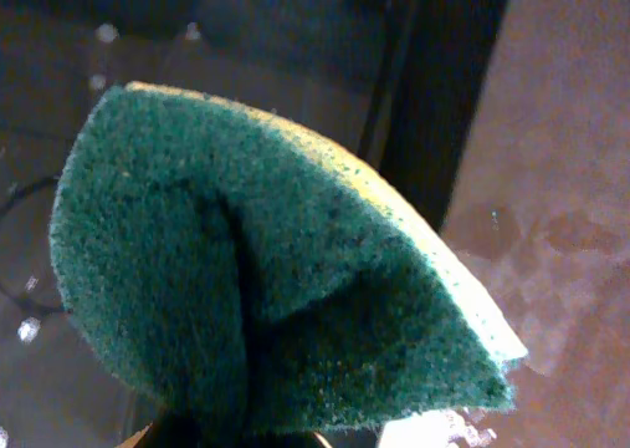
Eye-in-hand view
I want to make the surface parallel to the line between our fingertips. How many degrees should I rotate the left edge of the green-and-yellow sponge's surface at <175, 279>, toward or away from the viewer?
Turn it toward the viewer by 13°.

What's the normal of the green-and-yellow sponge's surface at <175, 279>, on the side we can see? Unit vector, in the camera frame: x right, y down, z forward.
(-0.03, -0.03, -1.00)

